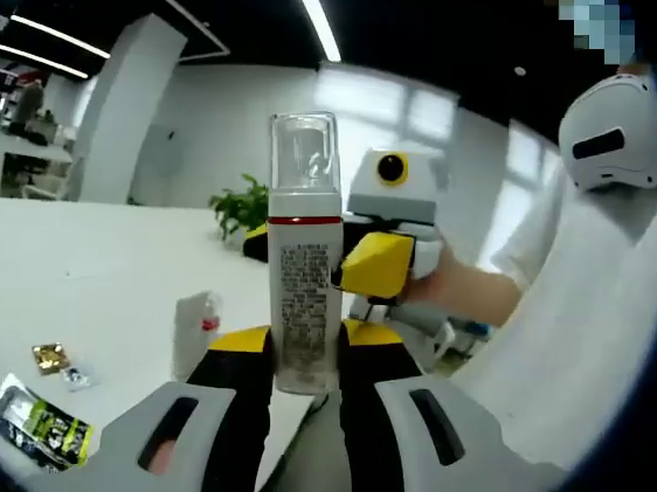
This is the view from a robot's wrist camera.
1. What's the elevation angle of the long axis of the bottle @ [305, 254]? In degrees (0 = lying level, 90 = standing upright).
70°
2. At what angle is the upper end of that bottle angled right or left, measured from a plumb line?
20° left
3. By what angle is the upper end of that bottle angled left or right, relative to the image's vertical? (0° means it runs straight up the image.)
0°
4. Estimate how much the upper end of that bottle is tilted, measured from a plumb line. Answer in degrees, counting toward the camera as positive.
-1
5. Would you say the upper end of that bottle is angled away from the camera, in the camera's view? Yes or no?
no
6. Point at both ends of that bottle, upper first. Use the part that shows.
[302, 113] and [304, 394]
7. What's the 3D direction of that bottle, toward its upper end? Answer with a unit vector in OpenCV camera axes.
[0.00, -0.99, -0.17]
